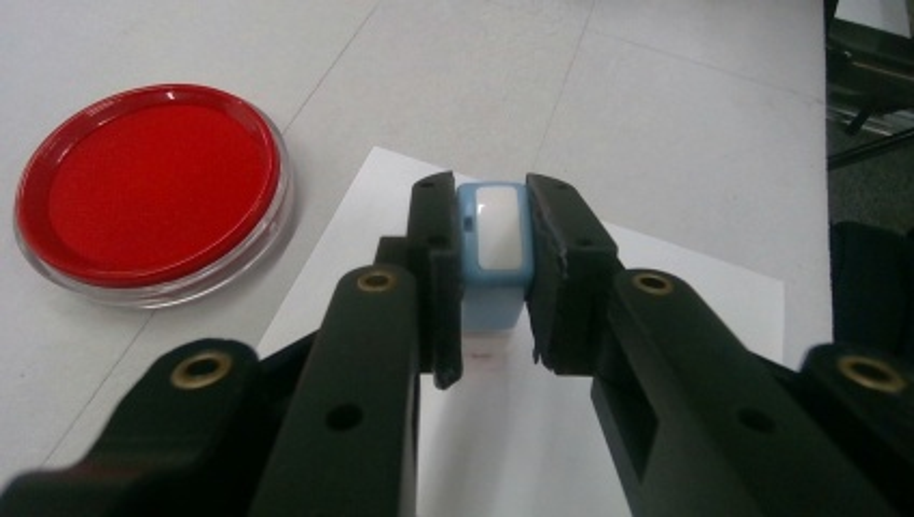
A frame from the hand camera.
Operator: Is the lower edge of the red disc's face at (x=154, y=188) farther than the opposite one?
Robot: no
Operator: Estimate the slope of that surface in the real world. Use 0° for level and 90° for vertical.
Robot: 0°
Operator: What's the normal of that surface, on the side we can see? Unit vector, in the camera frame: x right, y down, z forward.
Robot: [0.06, -0.45, -0.89]
